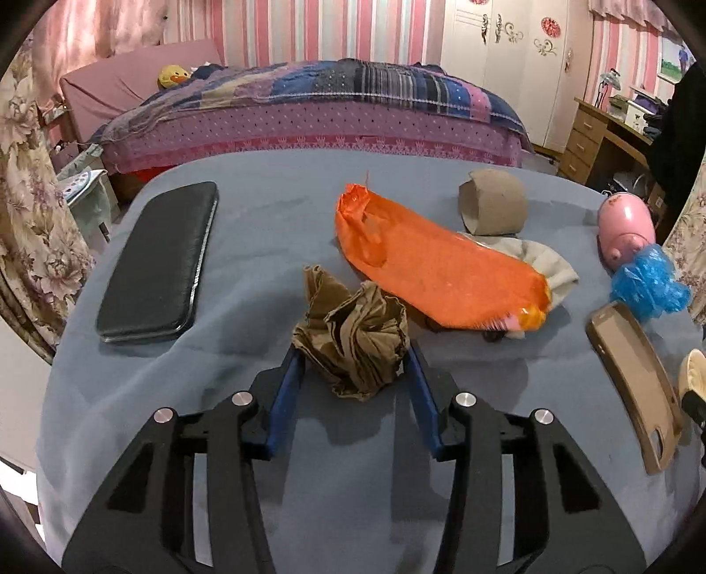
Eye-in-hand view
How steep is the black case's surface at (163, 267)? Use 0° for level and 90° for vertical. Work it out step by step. Normal (right, down, forward): (0.04, -0.60, -0.80)
Up: (0.04, -0.62, -0.78)
Result: 2 deg
